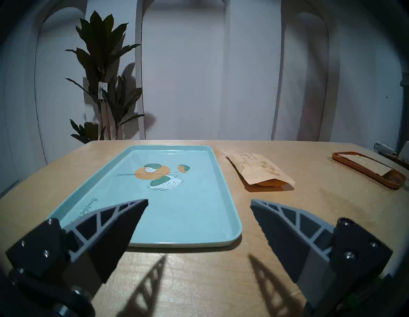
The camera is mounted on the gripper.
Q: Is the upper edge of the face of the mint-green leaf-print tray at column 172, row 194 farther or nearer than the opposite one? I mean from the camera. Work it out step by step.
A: Normal (right, down, forward): [0.03, -0.93, -0.36]
Result: Farther
